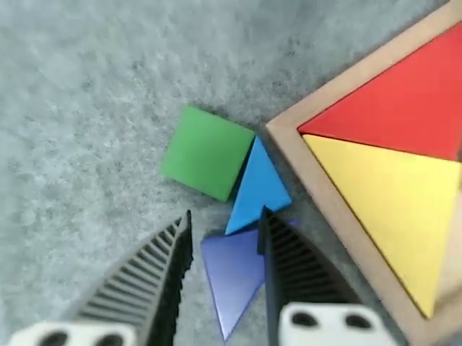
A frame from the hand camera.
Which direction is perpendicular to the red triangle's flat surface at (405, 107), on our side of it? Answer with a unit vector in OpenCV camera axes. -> x=-0.12, y=-0.02, z=-0.99
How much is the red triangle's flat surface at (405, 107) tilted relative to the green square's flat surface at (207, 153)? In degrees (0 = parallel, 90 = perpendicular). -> 2 degrees
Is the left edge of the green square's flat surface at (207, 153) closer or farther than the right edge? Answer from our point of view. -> Farther
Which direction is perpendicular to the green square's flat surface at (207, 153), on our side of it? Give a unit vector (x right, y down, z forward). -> x=-0.10, y=0.00, z=-1.00
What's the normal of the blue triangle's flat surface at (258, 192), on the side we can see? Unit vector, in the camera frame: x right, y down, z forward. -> x=-0.10, y=-0.02, z=-0.99
